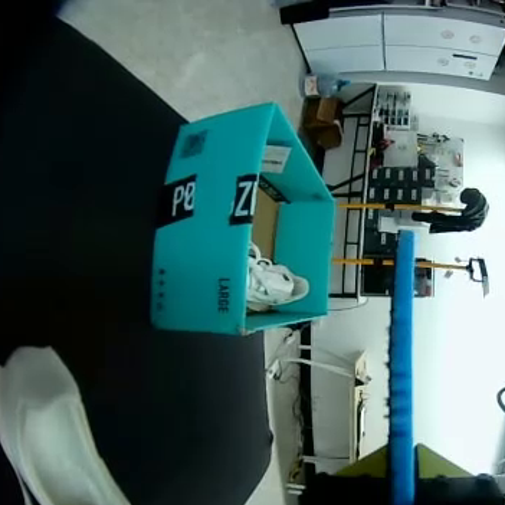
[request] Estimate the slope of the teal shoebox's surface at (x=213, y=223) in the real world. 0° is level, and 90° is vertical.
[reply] 89°
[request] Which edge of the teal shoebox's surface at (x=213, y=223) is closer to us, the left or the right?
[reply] the right edge
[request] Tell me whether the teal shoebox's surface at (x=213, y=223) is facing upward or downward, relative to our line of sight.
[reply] upward
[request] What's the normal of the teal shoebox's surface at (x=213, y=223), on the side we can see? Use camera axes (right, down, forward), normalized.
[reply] [-0.47, -0.14, -0.87]
